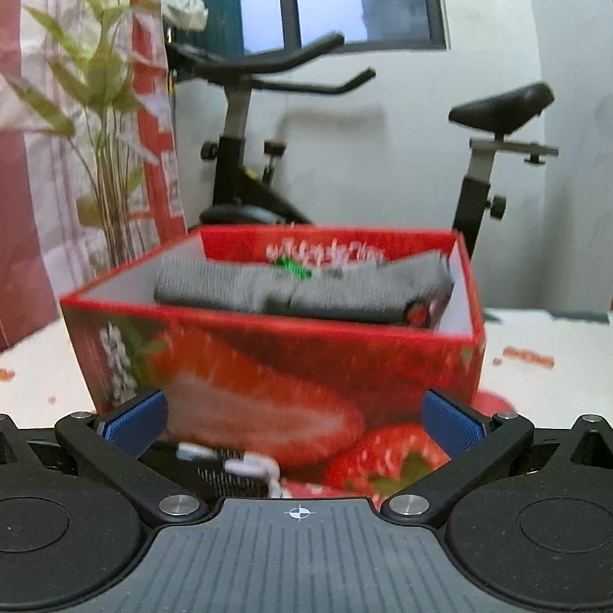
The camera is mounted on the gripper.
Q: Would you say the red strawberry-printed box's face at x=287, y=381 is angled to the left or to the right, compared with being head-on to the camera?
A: to the left
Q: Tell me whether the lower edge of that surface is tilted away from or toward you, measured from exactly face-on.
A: away from me
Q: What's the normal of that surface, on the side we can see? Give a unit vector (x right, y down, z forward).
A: (-0.32, 0.40, -0.86)
